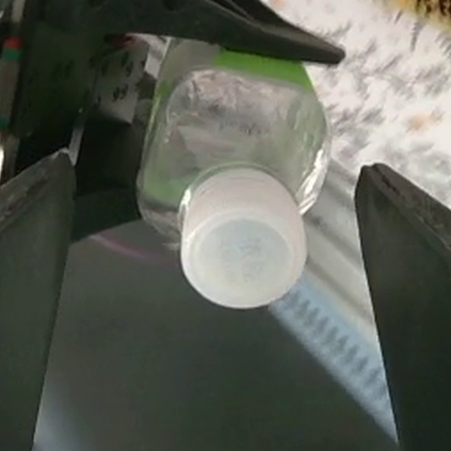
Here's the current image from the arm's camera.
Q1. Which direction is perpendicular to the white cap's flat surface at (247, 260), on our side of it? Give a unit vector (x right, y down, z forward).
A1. (0.00, 0.44, -0.90)

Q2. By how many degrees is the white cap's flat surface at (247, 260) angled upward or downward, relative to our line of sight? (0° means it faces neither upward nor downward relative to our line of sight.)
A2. 29 degrees down

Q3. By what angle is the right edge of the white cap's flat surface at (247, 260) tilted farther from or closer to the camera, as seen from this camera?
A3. 2 degrees farther

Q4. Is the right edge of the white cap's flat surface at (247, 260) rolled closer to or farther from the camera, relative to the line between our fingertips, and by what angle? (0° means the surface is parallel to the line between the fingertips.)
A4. 0 degrees

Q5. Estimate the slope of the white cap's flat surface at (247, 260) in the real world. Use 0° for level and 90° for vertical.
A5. 50 degrees

